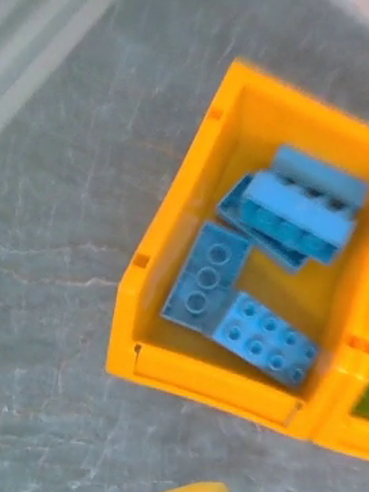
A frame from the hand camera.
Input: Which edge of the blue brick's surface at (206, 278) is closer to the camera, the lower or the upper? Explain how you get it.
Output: Normal (right, down, forward): x=-0.05, y=-0.34, z=-0.94
Result: lower
